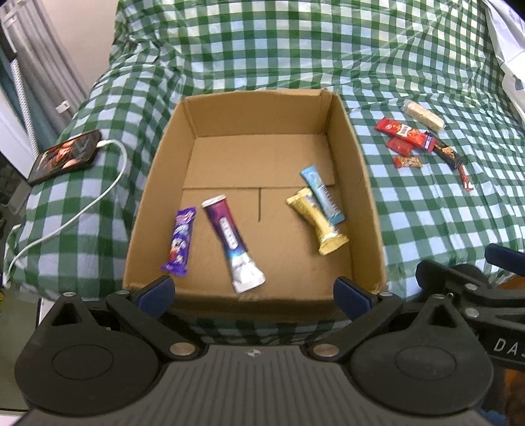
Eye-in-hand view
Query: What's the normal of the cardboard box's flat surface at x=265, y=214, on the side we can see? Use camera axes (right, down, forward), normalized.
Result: (-0.06, -0.50, -0.86)
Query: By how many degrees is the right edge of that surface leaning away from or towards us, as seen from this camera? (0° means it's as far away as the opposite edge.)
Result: 4° towards
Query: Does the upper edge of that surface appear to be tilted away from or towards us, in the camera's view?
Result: away
